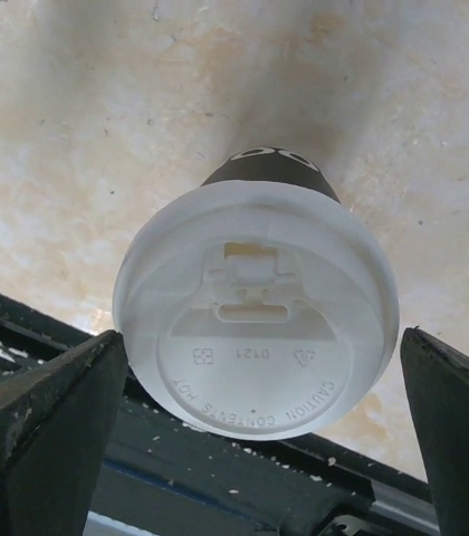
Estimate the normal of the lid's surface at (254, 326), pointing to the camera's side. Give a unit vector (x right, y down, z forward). x=-0.13, y=0.42, z=-0.90
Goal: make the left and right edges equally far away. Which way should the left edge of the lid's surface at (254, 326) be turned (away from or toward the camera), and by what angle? Turn it 6° toward the camera
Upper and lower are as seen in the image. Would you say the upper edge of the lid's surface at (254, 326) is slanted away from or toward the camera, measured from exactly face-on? Toward
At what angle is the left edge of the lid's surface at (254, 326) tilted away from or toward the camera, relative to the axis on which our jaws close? 3° away
